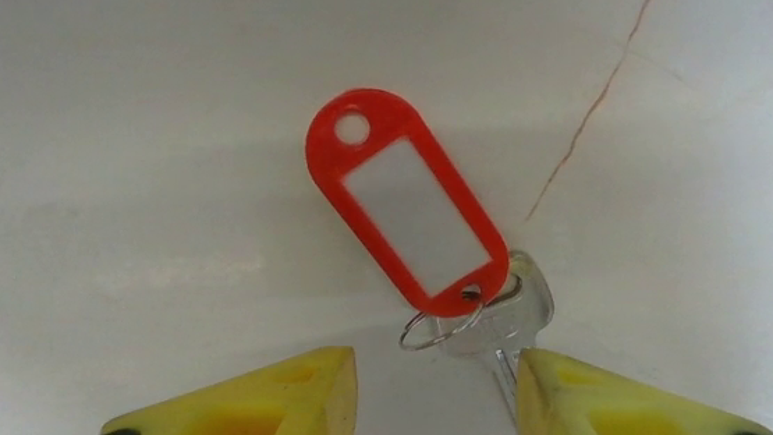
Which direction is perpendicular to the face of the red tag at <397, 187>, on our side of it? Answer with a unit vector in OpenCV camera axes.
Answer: [-0.01, 0.43, -0.90]
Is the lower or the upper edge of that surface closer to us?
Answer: Upper.
